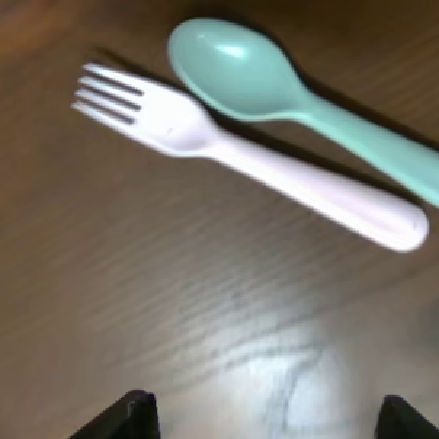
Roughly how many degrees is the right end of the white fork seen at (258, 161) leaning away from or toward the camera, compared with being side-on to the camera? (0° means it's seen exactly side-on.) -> Away from the camera by 3 degrees.
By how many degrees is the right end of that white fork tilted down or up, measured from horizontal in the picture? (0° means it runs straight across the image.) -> Down by 24 degrees.
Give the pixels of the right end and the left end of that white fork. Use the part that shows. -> (425, 238) and (79, 81)
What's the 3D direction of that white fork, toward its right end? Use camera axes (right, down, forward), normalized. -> (0.92, 0.39, 0.01)
